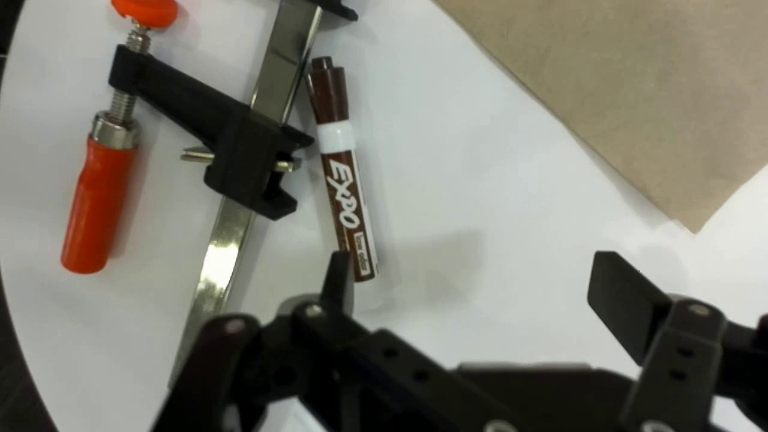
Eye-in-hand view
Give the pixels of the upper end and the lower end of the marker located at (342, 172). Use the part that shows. (318, 57) and (365, 281)
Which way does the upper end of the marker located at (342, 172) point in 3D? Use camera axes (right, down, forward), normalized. (-0.18, -0.95, -0.24)
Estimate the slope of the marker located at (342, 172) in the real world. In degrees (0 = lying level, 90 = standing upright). 2°.
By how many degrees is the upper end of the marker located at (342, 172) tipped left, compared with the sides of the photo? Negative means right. 12
